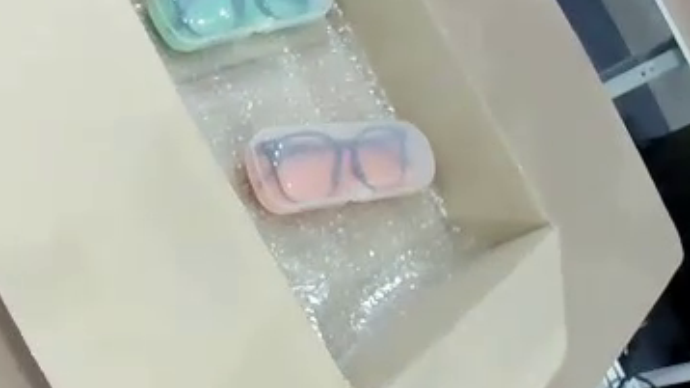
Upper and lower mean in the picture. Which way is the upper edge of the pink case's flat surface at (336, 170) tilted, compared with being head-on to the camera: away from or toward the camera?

Away from the camera.

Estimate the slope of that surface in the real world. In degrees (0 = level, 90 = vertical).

9 degrees.

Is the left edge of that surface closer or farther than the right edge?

Closer.

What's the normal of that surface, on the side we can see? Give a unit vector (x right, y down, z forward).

(0.59, -0.20, -0.78)

